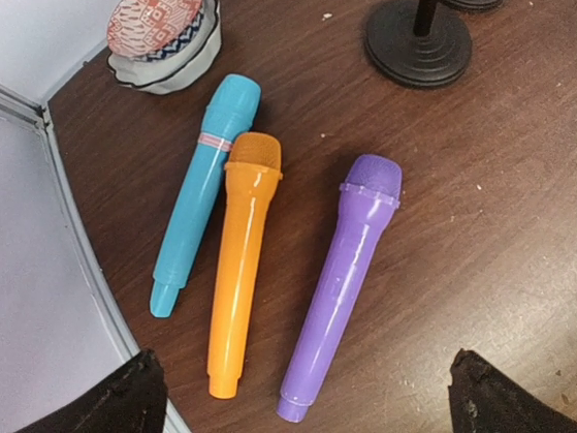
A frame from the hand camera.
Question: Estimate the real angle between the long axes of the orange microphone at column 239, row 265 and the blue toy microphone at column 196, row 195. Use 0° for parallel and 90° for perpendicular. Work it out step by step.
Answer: Ends: upper column 261, row 133; lower column 222, row 398
Axis, lower to upper (right, down, forward): [0.16, -0.99, 0.00]
Other ends: upper column 244, row 76; lower column 157, row 317
Other axis, lower to upper: [0.35, -0.94, -0.03]
Result: 12 degrees

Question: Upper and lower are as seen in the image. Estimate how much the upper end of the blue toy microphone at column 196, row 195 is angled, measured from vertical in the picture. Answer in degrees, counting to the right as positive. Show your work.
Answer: Ends: upper column 244, row 76; lower column 157, row 317
Result: 20

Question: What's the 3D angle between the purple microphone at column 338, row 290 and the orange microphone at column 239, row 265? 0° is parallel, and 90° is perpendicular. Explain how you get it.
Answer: Ends: upper column 382, row 157; lower column 287, row 420
Axis, lower to upper (right, down, forward): [0.32, -0.95, -0.04]
Other ends: upper column 261, row 133; lower column 222, row 398
Other axis, lower to upper: [0.16, -0.99, 0.00]
Result: 10 degrees

